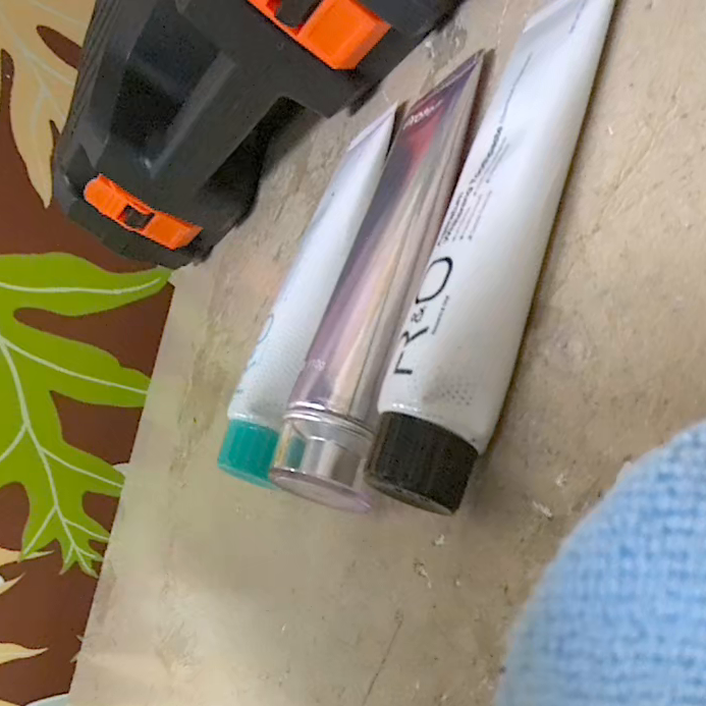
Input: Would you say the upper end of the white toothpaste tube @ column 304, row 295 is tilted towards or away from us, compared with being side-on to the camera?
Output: Away.
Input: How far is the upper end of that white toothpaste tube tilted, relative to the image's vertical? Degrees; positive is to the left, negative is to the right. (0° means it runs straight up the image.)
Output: -24
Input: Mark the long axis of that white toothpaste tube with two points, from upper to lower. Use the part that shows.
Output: column 388, row 105 and column 226, row 472
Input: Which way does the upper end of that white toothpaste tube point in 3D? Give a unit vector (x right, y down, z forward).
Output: (0.41, -0.85, 0.32)
